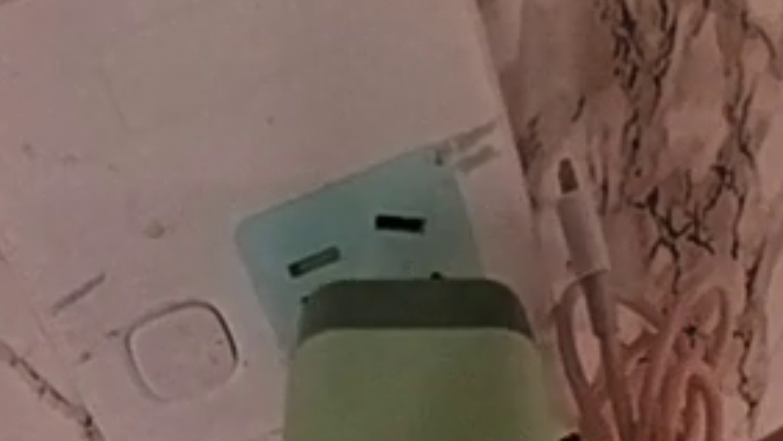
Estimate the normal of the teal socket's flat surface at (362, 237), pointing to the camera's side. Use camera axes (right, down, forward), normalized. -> [0.29, 0.39, -0.87]
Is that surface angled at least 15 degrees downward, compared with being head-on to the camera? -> Yes
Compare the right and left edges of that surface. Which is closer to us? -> The left edge
